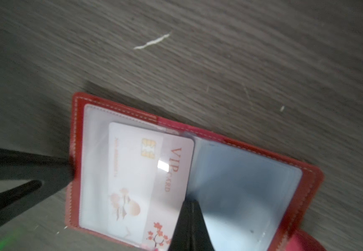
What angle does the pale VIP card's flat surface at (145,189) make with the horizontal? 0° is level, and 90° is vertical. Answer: 3°
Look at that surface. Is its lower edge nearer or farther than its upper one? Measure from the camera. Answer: farther
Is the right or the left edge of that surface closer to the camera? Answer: the right edge
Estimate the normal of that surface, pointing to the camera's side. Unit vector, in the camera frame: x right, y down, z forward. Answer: [-0.23, 0.20, -0.95]
